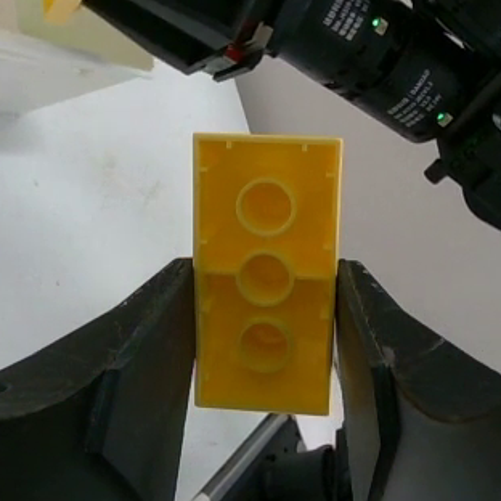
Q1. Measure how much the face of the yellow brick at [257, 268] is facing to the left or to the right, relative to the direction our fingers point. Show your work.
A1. Normal (right, down, forward): x=-0.13, y=0.21, z=-0.97
Fingers: x=0.04, y=-0.82, z=0.57
Result: Left by 4°

